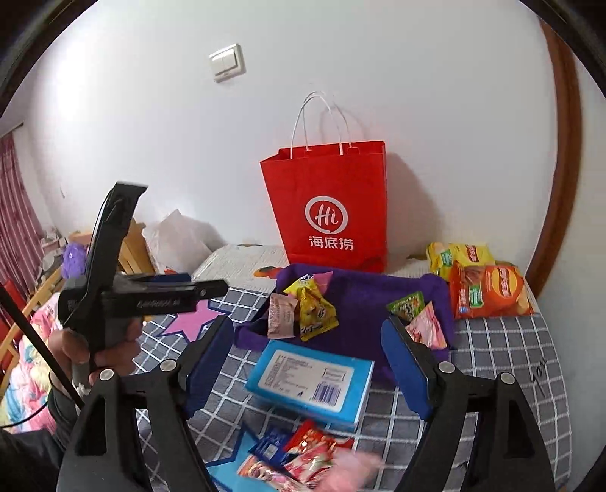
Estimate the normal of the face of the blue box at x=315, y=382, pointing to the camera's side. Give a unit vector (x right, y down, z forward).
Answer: x=-0.18, y=-0.82, z=-0.55
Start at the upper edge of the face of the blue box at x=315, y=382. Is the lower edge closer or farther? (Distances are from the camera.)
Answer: closer
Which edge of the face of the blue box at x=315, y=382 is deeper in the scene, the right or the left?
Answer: left
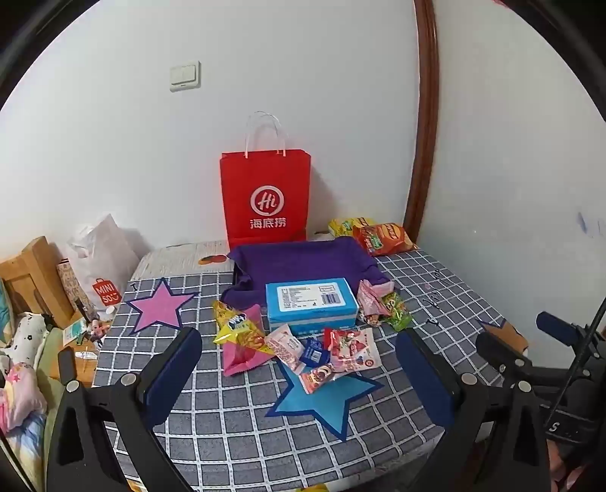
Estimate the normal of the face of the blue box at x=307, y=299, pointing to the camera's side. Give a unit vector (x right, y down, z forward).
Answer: x=0.04, y=-0.86, z=-0.50
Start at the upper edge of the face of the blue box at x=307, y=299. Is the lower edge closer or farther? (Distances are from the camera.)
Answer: closer
